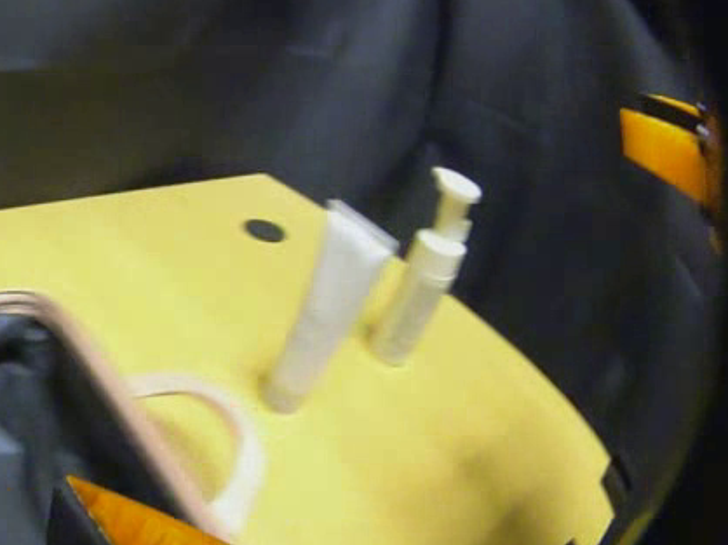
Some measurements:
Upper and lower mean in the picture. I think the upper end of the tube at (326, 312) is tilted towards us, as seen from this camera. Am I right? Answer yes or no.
yes
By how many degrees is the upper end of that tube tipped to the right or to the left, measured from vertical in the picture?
to the right by 26°
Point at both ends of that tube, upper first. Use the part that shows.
(368, 212) and (272, 409)
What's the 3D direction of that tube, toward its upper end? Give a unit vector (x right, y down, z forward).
x=0.37, y=-0.83, z=-0.42
